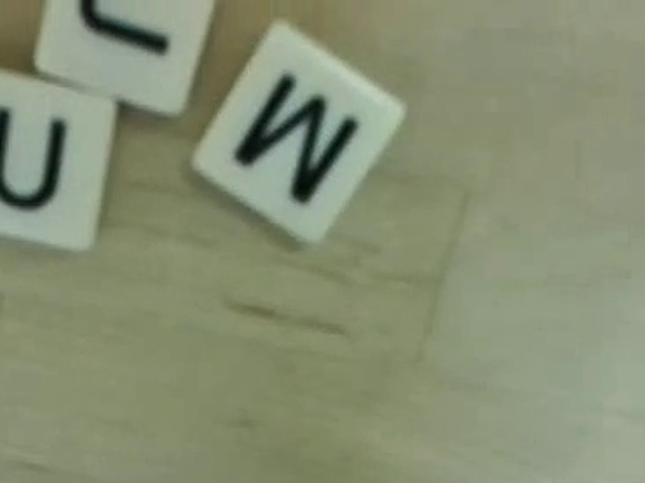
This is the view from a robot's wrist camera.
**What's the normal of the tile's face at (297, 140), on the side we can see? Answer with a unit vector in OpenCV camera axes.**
x=0.02, y=0.20, z=-0.98

